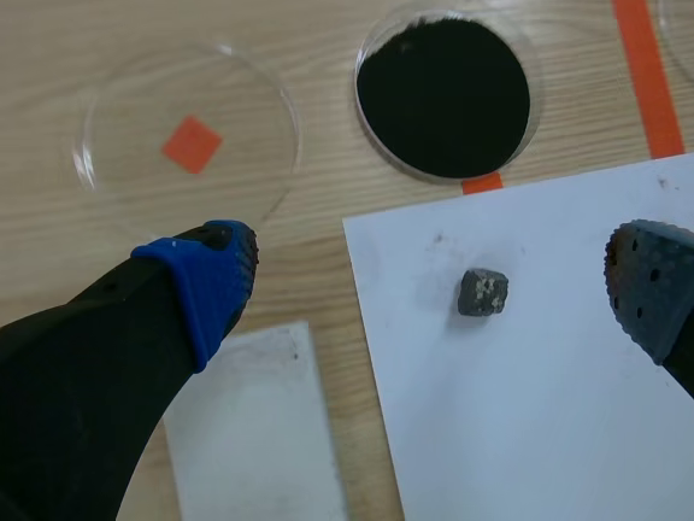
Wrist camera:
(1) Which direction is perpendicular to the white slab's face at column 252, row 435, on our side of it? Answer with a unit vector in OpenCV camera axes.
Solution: (0.06, -0.07, -1.00)
